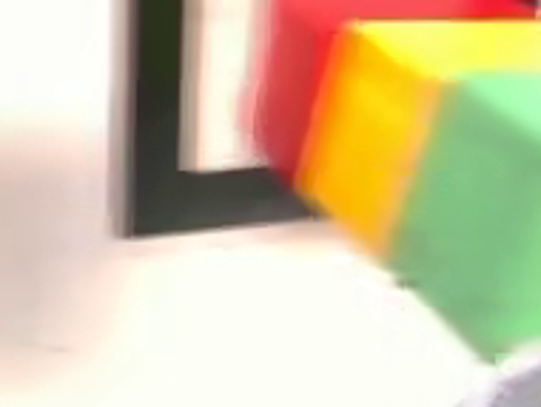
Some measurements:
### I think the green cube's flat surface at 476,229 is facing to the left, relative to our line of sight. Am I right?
Yes.

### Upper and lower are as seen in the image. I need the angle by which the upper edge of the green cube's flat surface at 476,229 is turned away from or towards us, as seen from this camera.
Towards us by 4°.

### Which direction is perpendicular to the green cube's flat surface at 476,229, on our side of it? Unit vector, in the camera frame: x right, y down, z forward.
(-0.92, 0.03, -0.39)

